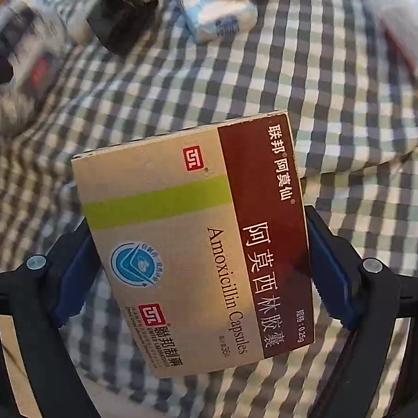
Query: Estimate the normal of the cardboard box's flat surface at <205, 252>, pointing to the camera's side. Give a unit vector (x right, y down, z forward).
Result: [0.08, 0.25, -0.96]
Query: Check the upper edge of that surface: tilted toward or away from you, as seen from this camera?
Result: toward
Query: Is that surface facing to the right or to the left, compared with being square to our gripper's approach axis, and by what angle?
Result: 4° right
